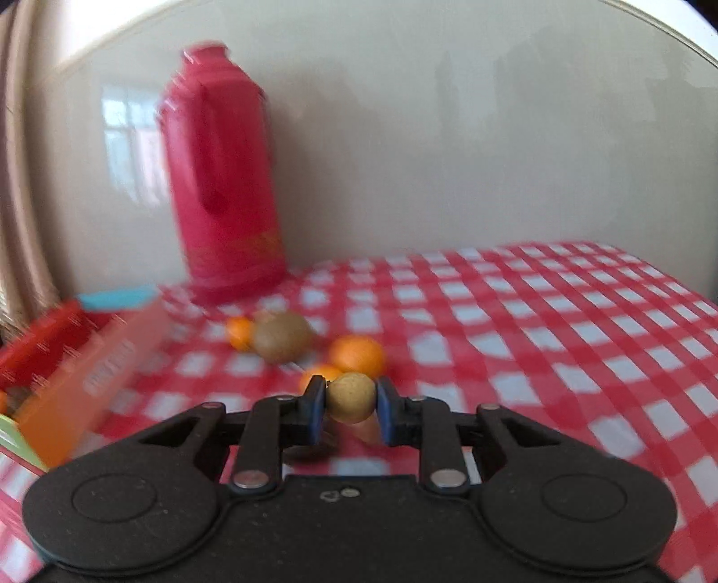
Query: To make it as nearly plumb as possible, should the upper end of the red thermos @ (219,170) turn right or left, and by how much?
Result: turn it 4° left
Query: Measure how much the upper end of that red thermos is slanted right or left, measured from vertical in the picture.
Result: 6° left
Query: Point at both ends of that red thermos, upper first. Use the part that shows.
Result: (213,41) and (239,300)
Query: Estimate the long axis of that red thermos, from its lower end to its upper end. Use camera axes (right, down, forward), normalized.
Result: [-0.05, -0.92, -0.38]
